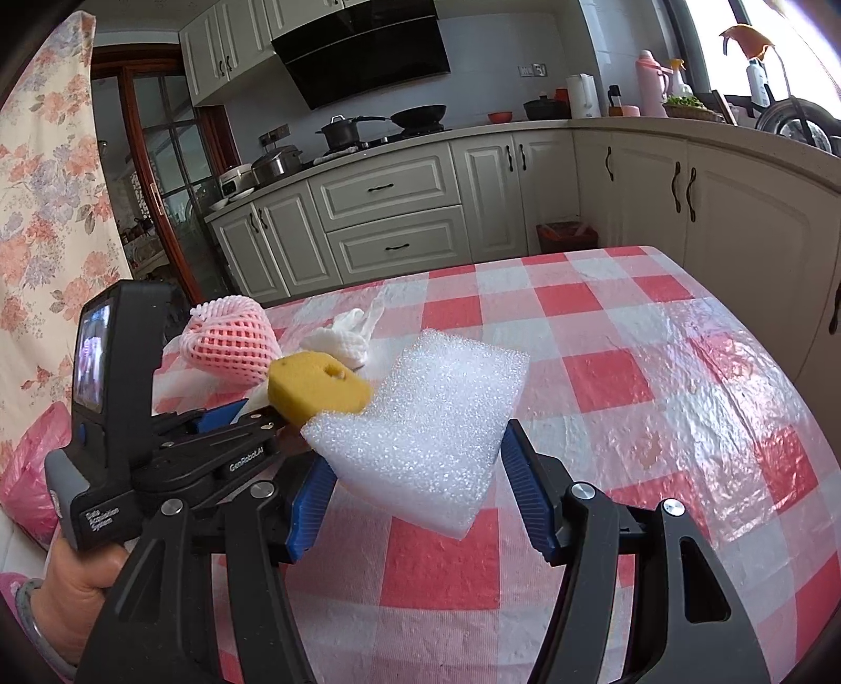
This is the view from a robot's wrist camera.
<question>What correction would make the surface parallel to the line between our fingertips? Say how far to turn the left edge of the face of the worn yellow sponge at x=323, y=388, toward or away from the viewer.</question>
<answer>Turn it 20° away from the viewer</answer>
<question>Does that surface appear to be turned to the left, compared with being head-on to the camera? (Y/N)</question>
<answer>N</answer>
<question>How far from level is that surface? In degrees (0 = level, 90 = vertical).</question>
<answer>34°</answer>
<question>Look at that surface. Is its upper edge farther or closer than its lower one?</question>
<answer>Farther</answer>
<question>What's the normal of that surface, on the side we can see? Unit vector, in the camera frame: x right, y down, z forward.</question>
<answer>[0.35, -0.79, -0.51]</answer>
